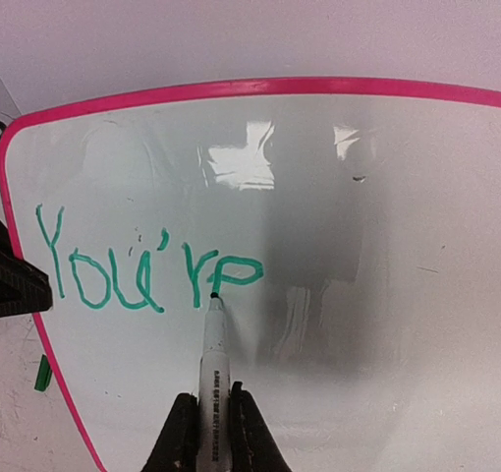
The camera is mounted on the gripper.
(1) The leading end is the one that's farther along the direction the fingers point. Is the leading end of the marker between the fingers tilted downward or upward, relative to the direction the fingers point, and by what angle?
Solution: down by 5°
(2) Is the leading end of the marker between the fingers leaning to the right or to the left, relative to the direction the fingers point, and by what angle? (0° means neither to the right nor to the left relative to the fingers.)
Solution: right by 1°
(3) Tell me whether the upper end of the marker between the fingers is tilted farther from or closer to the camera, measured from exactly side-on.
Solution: farther
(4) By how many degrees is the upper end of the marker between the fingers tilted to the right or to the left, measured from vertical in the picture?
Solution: 0°
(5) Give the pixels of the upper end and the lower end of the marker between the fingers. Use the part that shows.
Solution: column 215, row 292 and column 214, row 471
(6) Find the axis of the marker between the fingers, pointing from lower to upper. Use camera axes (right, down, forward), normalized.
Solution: [-0.09, -0.37, 0.92]
